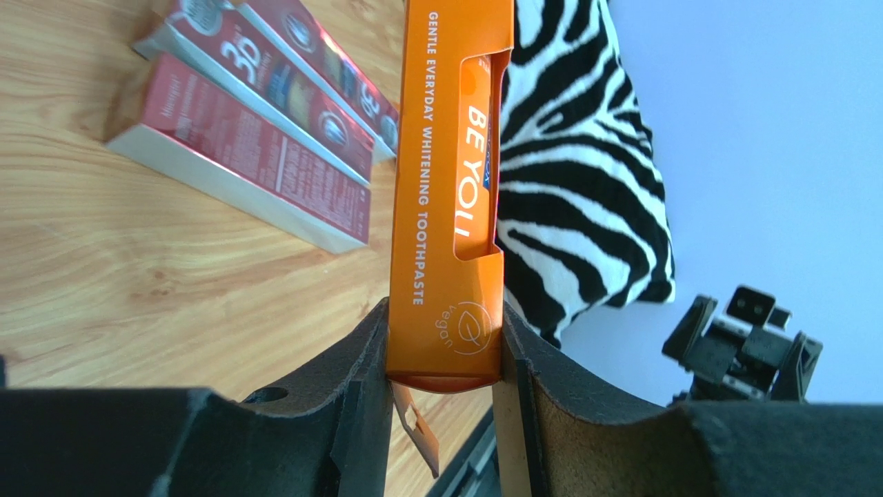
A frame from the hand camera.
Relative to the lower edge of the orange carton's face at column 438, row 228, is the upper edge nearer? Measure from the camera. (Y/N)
N

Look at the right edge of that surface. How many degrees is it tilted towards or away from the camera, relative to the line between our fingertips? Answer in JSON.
{"direction": "towards", "degrees": 1}

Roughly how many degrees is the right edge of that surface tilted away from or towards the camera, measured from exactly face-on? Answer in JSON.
{"direction": "towards", "degrees": 2}

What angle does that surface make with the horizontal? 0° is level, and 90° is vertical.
62 degrees

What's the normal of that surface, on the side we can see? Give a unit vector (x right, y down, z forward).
(-0.03, -0.15, -0.99)

